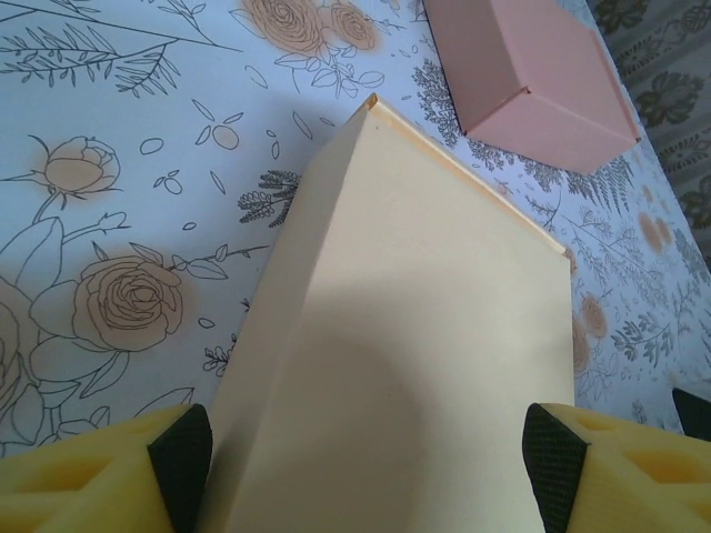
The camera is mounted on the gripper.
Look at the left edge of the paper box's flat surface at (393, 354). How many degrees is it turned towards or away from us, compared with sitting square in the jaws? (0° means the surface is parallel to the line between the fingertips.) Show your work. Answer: Normal (right, down, forward): (0.57, -0.28, -0.77)
Line between the fingertips: (1.00, -0.02, -0.02)
Result: 36° towards
